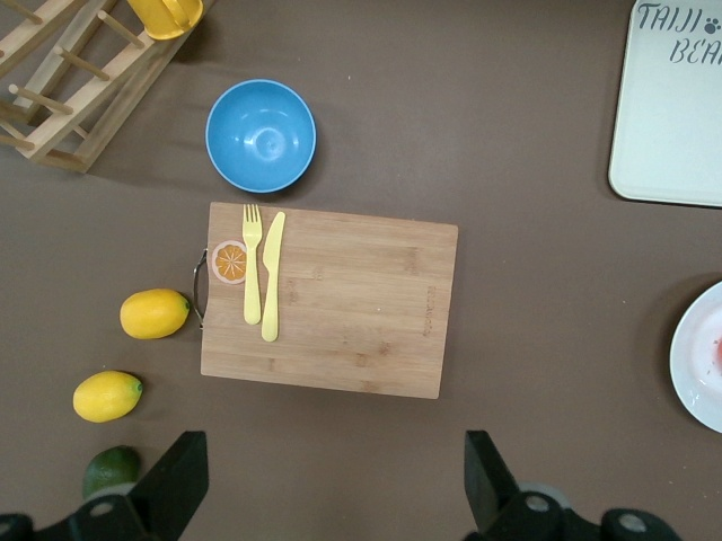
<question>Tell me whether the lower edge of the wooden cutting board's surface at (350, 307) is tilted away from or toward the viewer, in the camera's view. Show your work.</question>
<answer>Normal (right, down, forward): x=-0.04, y=0.10, z=-0.99
Result: Away from the viewer.</answer>
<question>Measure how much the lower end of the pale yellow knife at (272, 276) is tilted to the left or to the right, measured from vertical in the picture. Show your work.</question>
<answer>Ends: lower (270, 341); upper (274, 211)
Result: To the left by 2°.</answer>
